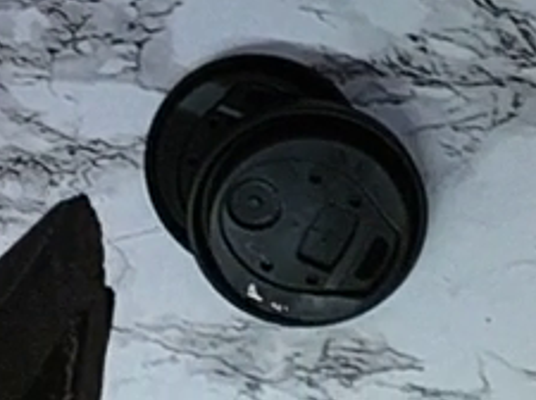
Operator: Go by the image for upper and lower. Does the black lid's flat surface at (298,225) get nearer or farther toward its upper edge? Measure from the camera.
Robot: nearer
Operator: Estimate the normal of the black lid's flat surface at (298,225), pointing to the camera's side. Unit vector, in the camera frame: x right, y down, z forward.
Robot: x=-0.01, y=0.24, z=-0.97
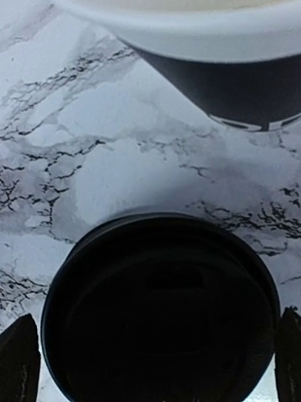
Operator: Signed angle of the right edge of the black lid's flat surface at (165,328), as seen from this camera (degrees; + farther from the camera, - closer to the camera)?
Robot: 3
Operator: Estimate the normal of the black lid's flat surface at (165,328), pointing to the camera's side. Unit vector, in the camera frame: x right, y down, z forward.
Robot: x=0.00, y=0.00, z=-1.00
